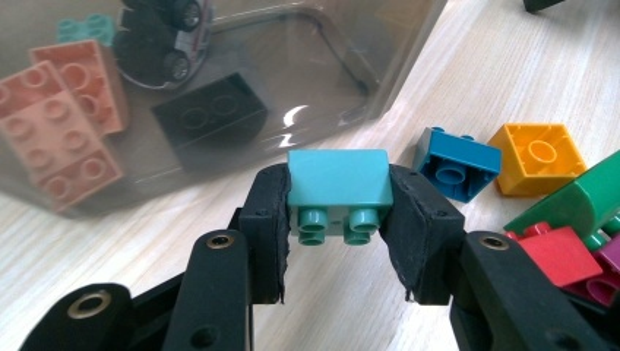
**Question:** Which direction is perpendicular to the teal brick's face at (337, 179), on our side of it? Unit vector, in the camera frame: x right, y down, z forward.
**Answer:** (0.01, -0.48, -0.88)

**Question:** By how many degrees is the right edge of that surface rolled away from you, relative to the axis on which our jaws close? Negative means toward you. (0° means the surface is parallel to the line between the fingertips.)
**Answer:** 1

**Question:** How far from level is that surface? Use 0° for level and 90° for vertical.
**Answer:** 1°.

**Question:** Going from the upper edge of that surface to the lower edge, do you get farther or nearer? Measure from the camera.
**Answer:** Nearer.

